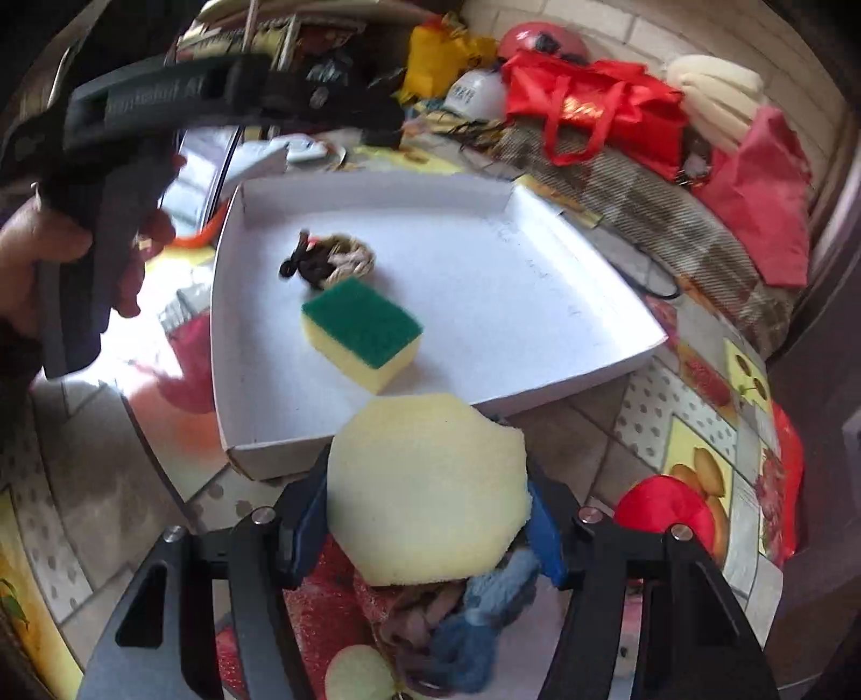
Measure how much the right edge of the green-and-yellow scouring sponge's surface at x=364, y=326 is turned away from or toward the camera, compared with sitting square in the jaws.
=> Away from the camera by 11°
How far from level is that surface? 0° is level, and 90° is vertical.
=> 2°
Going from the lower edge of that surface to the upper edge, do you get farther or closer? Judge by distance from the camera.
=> Farther
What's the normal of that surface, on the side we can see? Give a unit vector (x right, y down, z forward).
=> x=0.20, y=-0.61, z=-0.77
